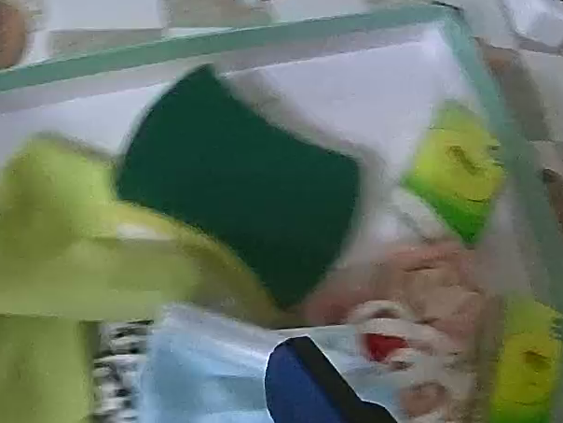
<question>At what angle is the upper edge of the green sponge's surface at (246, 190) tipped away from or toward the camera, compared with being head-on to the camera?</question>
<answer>away by 22°</answer>
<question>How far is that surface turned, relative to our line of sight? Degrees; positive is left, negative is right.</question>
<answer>-14</answer>
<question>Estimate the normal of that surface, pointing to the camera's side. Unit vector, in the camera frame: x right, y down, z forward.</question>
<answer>(0.29, -0.32, -0.90)</answer>
